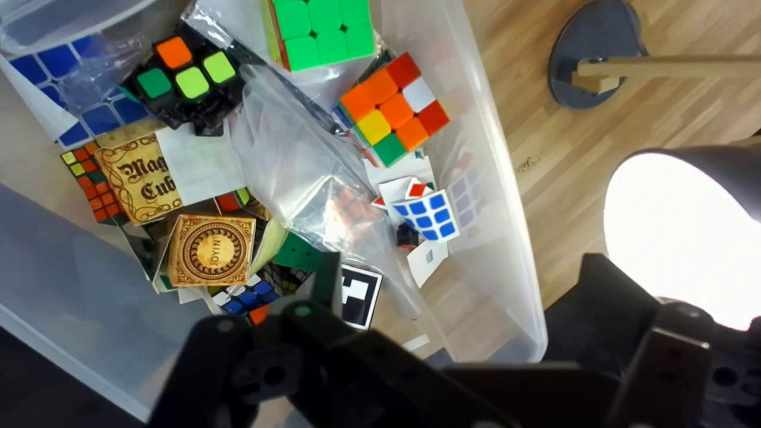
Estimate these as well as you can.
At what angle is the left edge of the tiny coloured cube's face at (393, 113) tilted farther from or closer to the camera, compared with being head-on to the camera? 13° closer
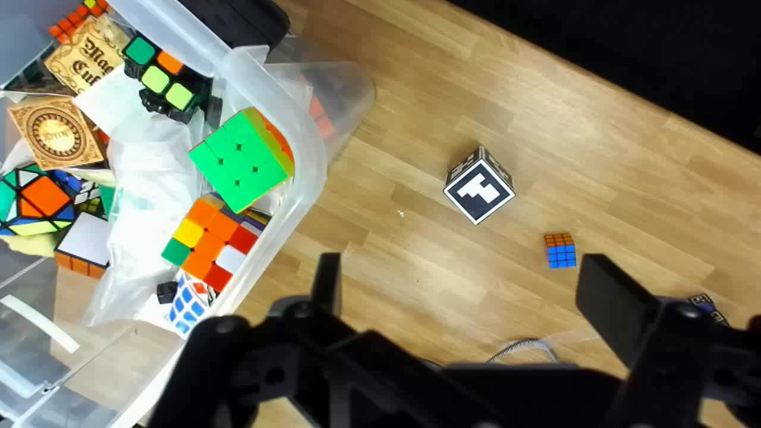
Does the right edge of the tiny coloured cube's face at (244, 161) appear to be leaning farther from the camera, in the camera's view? no
